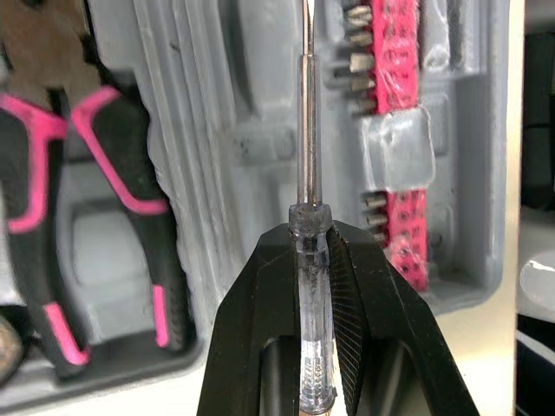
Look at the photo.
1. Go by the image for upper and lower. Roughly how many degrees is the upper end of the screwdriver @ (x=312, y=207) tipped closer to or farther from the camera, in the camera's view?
closer by 7°
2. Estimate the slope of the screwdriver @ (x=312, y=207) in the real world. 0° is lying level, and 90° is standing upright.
7°
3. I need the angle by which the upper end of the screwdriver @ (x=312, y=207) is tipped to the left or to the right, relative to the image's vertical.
left by 2°
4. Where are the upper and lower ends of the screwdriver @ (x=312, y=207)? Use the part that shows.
(x=305, y=0) and (x=318, y=415)
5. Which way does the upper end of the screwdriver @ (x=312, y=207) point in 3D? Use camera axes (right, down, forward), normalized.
x=-0.04, y=-1.00, z=-0.09
